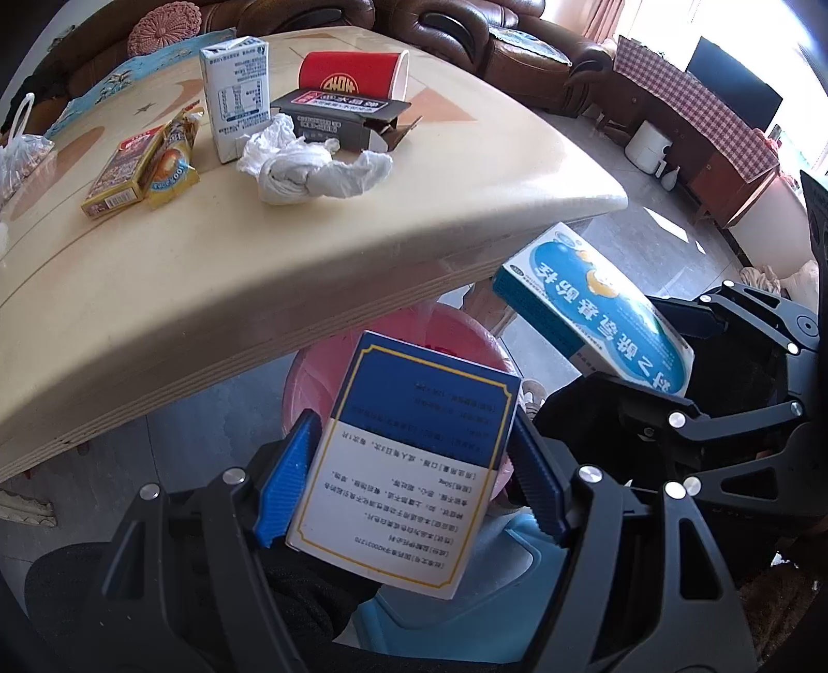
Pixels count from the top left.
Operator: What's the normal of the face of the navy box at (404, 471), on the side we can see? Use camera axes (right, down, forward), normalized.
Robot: (-0.03, -0.37, -0.93)
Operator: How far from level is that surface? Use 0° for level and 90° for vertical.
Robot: 12°
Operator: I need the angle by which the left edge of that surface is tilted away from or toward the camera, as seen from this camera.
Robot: Away from the camera by 3°
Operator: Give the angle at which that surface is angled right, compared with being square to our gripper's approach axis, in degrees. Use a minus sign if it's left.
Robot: -3
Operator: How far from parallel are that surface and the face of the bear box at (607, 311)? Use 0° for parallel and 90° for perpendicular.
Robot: 9°
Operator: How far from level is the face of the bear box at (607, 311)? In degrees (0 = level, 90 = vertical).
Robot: 6°
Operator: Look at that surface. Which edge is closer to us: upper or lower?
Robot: The lower edge
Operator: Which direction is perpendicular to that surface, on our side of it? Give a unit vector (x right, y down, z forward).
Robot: (0.06, -0.48, -0.87)
